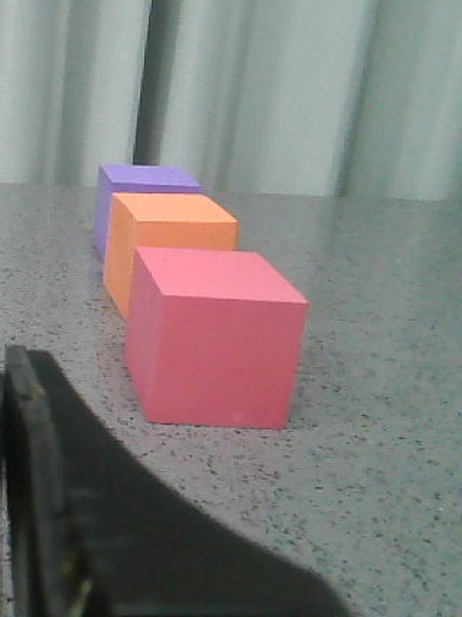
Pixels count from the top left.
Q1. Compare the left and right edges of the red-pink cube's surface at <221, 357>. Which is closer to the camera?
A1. left

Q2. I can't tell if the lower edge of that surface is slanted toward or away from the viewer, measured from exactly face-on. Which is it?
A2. away

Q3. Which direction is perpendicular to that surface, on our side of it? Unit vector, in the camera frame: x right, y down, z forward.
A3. x=0.26, y=0.40, z=-0.88

